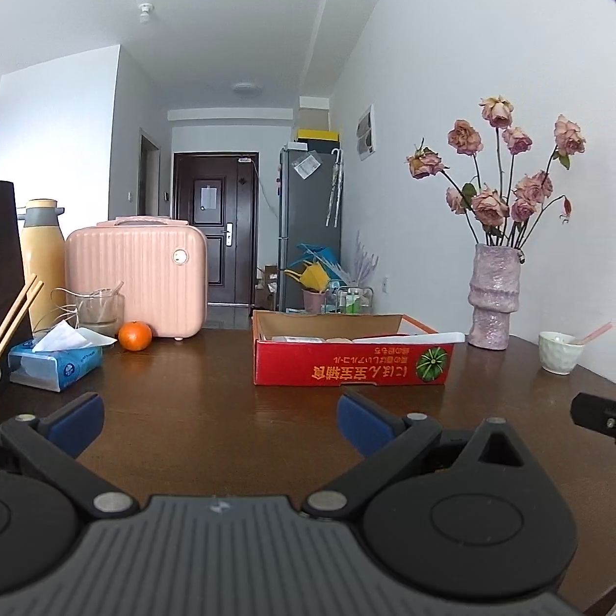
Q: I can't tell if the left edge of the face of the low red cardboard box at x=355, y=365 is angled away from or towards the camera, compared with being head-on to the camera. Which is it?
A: Towards
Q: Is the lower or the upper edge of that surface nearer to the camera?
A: Upper
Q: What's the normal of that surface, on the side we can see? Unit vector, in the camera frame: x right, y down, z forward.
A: [0.15, 0.25, -0.96]
